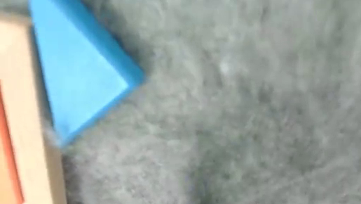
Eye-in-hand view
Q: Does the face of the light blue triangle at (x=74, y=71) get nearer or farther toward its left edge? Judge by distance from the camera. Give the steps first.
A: Normal (right, down, forward): [-0.22, 0.39, -0.89]
Result: farther
